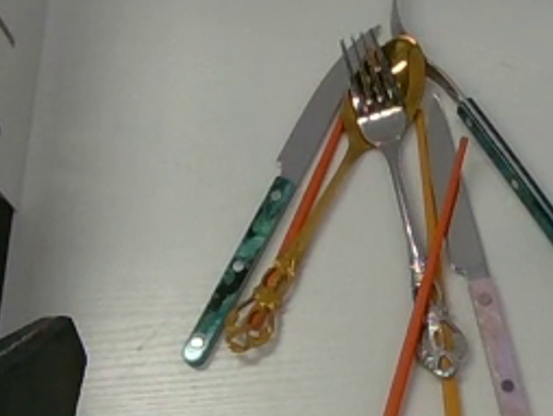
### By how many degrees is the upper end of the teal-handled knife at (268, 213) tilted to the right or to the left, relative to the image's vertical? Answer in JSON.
{"direction": "right", "degrees": 27}

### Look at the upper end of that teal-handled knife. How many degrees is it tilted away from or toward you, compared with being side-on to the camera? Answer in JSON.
{"direction": "away", "degrees": 23}

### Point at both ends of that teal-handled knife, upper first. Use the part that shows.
(345, 62) and (190, 365)

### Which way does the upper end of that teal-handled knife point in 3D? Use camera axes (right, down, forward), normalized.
x=0.42, y=-0.82, z=0.39

